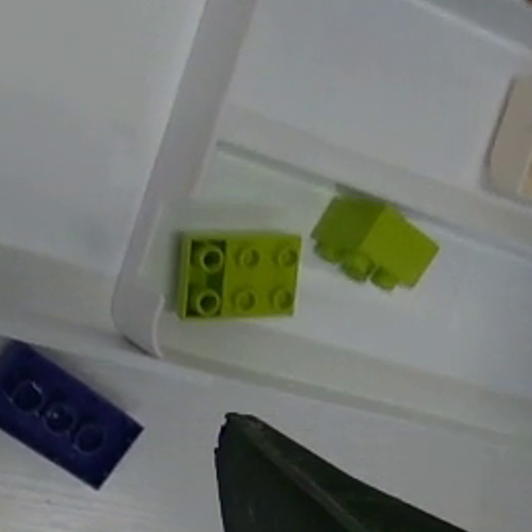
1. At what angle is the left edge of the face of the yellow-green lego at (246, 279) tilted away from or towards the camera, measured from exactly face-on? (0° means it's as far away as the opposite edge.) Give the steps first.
Normal (right, down, forward): (0.51, 0.15, -0.85)
Result: towards by 30 degrees
